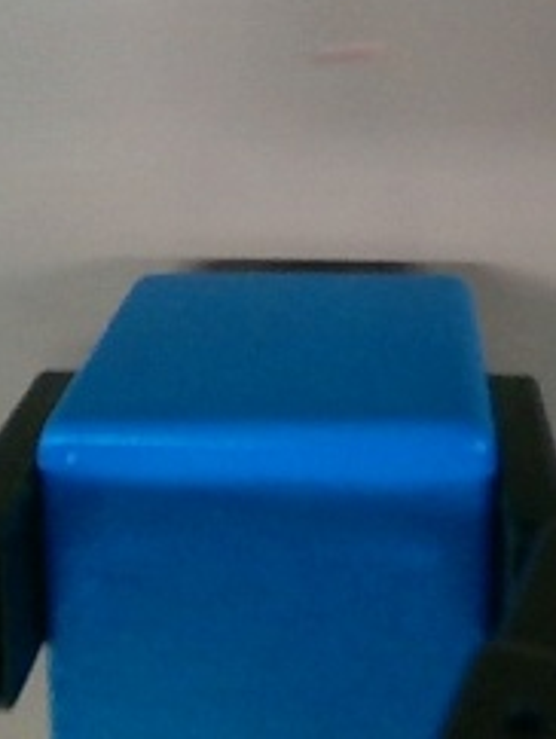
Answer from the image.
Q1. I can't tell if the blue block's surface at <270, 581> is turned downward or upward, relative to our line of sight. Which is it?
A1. Down.

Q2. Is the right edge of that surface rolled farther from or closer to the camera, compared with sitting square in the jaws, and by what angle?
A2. Farther by 1 degree.

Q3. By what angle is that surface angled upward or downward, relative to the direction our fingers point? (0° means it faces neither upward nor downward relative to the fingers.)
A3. 0 degrees.

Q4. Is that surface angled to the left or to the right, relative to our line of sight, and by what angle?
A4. Left by 3 degrees.

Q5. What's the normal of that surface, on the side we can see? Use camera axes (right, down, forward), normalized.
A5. [-0.04, 0.40, -0.92]

